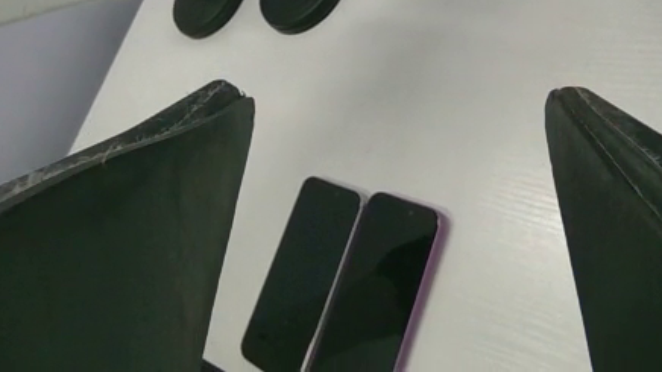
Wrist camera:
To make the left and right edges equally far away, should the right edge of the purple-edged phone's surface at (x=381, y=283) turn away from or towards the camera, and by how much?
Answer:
turn it away from the camera by 35 degrees
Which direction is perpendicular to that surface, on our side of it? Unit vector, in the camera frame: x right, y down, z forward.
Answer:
x=-0.63, y=-0.25, z=-0.74
